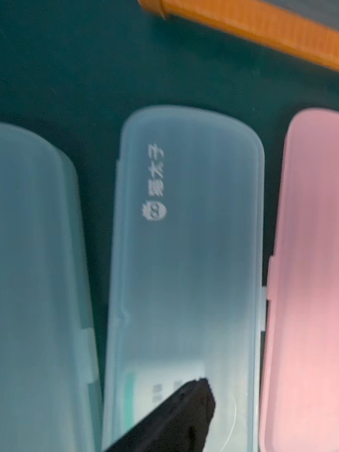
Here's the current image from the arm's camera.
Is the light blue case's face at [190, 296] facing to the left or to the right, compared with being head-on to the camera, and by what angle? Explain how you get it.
Normal (right, down, forward): x=-0.18, y=0.04, z=-0.98
Result: 7 deg to the left
